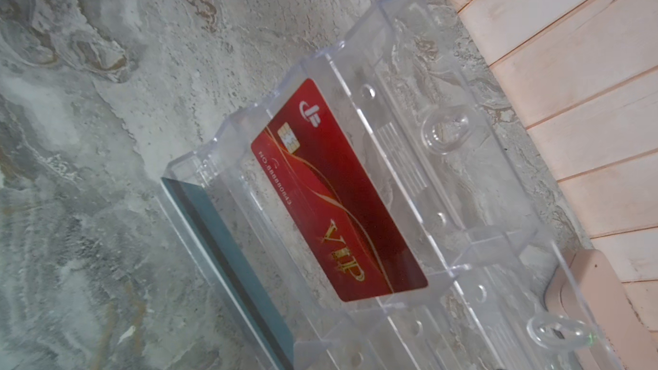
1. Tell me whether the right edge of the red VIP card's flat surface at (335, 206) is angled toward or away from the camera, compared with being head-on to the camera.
Toward.
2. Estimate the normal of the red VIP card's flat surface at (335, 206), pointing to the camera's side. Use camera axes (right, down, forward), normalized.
x=-0.60, y=0.37, z=-0.71
